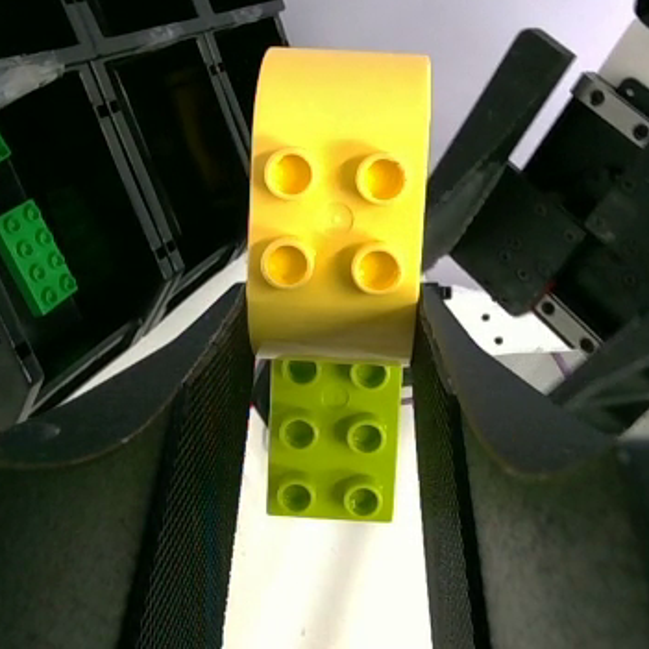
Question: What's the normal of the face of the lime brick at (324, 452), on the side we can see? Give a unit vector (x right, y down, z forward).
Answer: (0.02, 0.31, -0.95)

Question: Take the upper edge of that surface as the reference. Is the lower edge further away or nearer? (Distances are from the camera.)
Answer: Further away

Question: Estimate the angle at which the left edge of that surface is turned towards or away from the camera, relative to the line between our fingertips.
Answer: Towards the camera by 4 degrees

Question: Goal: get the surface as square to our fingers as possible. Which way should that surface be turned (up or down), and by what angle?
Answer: Turn it down by 41 degrees

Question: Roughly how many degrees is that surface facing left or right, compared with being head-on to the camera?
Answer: Right by 1 degree

